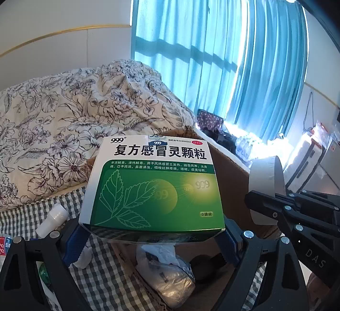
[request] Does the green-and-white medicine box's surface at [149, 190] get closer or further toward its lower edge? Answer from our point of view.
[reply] closer
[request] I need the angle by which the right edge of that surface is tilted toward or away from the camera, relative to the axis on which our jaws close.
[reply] 0°
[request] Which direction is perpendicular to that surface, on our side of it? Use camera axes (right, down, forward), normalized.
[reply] (0.12, -0.63, -0.77)
